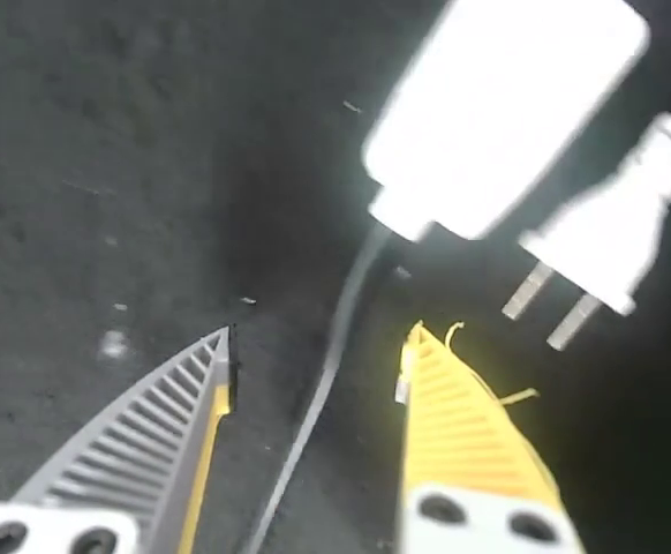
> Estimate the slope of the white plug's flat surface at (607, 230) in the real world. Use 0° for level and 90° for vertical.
3°
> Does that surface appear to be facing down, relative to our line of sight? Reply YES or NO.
YES
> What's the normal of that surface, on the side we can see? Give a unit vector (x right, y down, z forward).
[-0.07, 0.22, -0.97]
